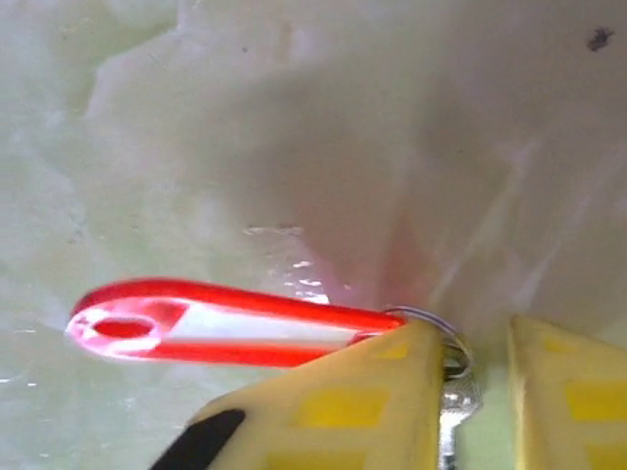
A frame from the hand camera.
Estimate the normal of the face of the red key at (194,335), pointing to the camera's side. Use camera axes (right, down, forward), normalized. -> [-0.25, 0.70, -0.67]
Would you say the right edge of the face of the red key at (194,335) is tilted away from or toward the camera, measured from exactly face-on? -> Toward
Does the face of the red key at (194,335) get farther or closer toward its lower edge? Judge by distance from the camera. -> Farther
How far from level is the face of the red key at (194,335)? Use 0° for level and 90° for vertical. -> 21°
